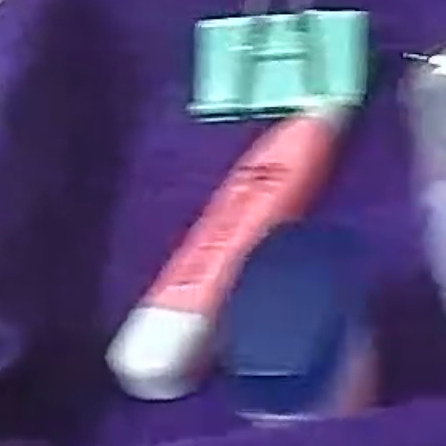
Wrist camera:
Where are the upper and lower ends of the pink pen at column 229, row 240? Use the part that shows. column 339, row 94 and column 127, row 392
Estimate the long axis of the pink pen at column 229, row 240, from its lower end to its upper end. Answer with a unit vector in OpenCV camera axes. x=0.47, y=-0.65, z=0.60
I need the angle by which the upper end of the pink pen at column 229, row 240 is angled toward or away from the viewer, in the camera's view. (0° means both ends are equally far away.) Away from the viewer by 38°
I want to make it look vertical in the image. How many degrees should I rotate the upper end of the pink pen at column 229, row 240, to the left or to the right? Turn it to the left by 35°
